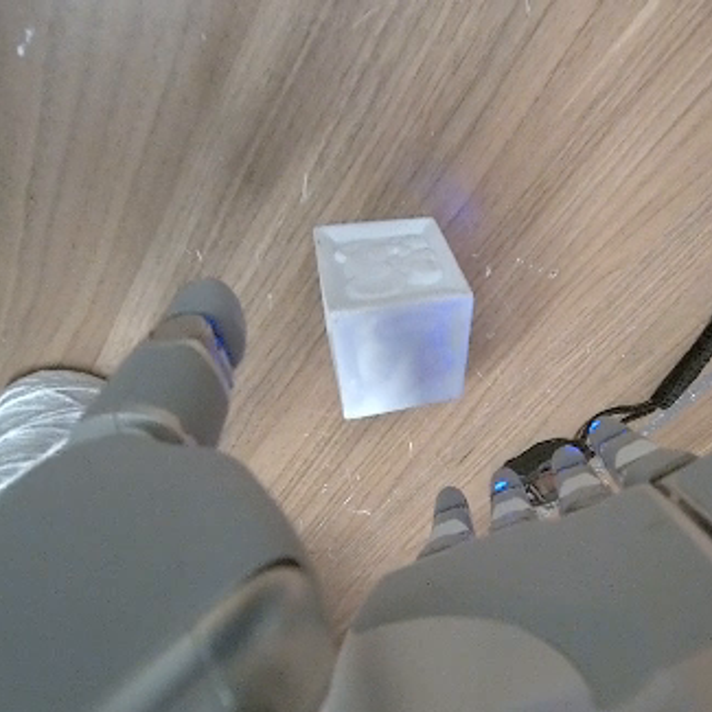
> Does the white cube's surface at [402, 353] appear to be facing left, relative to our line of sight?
no
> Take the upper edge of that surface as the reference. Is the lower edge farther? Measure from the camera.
yes
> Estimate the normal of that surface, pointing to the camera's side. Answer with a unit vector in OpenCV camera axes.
[0.15, 0.62, -0.77]
